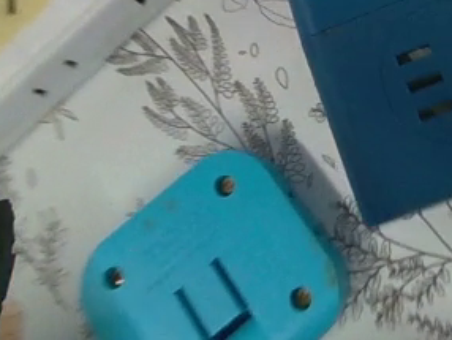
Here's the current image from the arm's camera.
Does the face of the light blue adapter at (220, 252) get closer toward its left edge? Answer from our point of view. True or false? False
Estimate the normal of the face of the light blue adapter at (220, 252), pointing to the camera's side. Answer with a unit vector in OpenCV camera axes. x=-0.32, y=-0.03, z=-0.95
